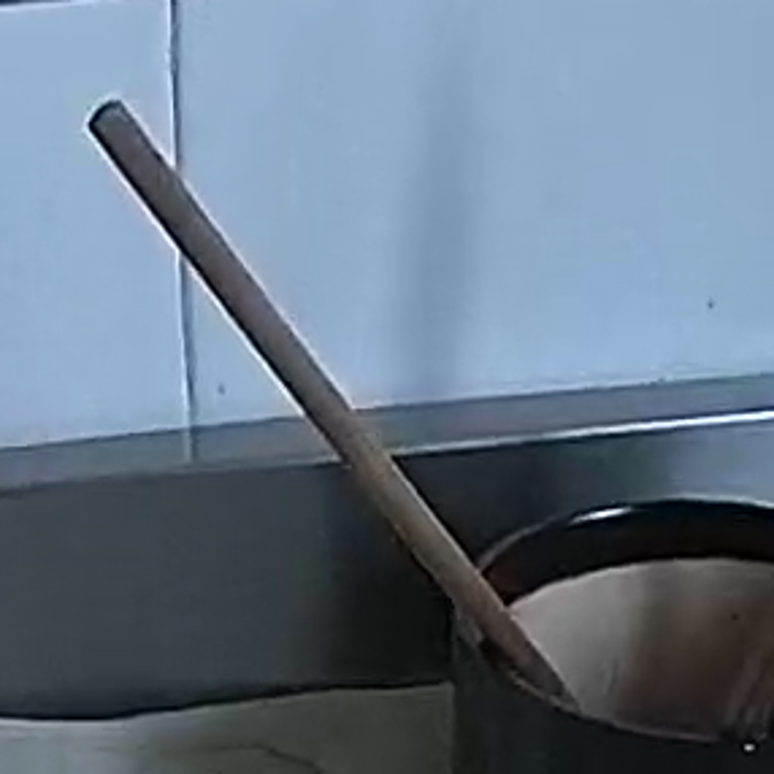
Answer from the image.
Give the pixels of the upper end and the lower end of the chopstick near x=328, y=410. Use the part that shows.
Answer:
x=99, y=106 and x=565, y=712
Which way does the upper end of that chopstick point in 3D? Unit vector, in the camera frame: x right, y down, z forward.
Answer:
(-0.57, -0.76, -0.32)
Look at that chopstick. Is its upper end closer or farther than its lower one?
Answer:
closer
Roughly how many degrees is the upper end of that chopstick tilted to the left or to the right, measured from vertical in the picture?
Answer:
38 deg left
